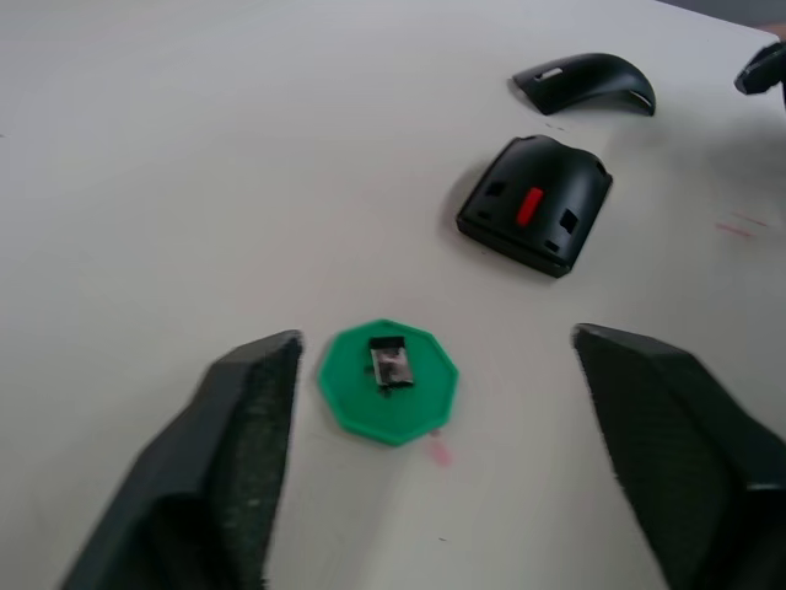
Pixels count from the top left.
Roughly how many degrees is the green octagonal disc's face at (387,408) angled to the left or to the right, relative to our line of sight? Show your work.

Normal (right, down, forward): x=0.13, y=-0.66, z=-0.74
Result: 8° right

